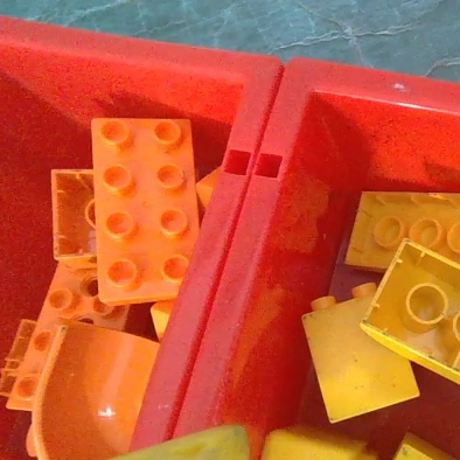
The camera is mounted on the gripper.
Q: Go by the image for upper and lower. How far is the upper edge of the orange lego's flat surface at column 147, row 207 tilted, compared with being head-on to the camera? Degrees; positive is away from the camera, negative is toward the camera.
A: 17
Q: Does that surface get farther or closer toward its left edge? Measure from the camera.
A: Farther
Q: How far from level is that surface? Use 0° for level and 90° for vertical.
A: 18 deg
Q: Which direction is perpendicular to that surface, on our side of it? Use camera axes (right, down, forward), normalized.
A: [-0.10, -0.25, -0.96]
